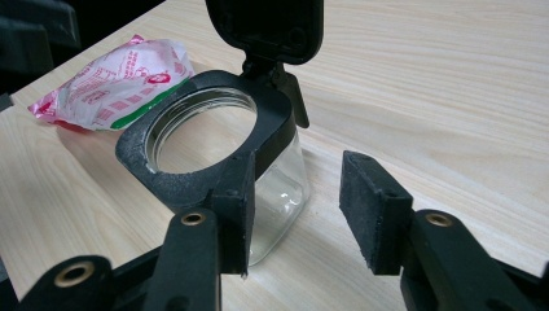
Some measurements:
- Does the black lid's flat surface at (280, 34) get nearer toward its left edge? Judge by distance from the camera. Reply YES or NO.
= NO
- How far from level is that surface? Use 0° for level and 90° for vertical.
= 77°
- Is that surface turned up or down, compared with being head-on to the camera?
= Down
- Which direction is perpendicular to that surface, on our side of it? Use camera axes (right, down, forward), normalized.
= [-0.67, 0.52, -0.53]
